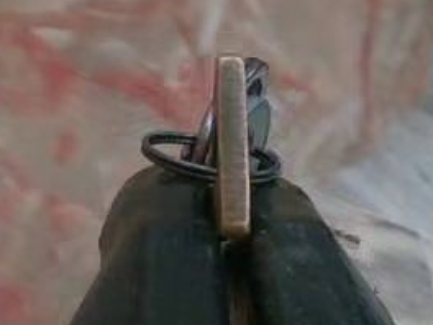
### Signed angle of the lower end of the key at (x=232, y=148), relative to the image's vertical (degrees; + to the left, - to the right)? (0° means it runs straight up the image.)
-1

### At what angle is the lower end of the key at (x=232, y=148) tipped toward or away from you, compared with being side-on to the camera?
36° toward me

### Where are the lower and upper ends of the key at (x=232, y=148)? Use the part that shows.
(x=234, y=240) and (x=230, y=56)

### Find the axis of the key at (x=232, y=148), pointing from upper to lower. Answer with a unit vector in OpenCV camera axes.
x=0.00, y=0.83, z=-0.56

